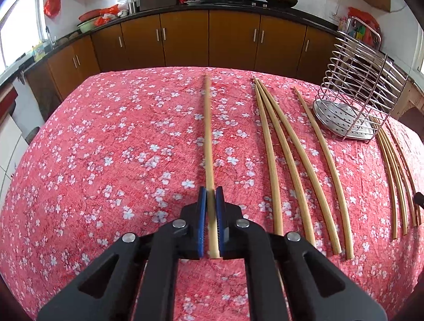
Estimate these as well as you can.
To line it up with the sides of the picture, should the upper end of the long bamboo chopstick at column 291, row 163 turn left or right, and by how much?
turn it right by 18 deg
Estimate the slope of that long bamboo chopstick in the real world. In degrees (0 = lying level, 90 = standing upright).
0 deg
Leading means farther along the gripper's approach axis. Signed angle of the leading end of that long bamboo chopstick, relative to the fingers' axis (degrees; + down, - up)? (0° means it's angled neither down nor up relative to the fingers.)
-36
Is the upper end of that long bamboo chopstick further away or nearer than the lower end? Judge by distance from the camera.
further away
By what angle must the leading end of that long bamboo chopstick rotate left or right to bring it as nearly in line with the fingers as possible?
turn it right by 1 deg
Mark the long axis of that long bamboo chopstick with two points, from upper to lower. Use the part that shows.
column 257, row 83 and column 311, row 247
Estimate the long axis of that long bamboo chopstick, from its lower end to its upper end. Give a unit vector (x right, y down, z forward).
x=-0.02, y=-0.82, z=0.57
